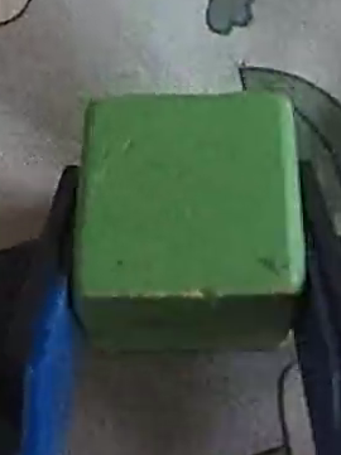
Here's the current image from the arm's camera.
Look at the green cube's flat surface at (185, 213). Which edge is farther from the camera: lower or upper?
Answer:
the upper edge
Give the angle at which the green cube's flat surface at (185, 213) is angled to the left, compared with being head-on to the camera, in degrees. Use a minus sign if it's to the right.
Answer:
4
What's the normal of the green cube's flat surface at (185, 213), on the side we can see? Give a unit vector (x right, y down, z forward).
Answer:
(-0.07, -0.33, -0.94)
